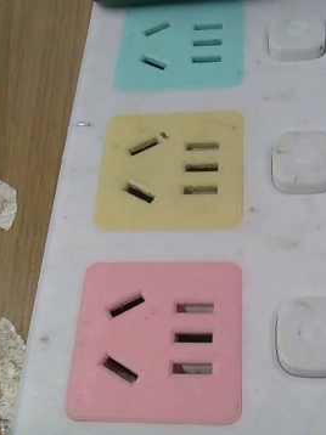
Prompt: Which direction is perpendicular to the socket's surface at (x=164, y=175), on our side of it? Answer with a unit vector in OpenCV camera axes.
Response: (-0.17, -0.54, -0.82)

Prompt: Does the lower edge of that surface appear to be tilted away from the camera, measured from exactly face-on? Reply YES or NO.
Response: NO

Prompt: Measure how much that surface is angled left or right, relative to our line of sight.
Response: Left by 12°.

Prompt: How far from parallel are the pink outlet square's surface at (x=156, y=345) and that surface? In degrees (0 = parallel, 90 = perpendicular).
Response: 0°.

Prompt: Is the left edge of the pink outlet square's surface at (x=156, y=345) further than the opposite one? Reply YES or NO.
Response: YES

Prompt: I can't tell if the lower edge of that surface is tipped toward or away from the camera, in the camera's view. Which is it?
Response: Toward.

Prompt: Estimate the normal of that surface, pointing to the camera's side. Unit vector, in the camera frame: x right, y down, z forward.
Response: (-0.17, -0.54, -0.82)

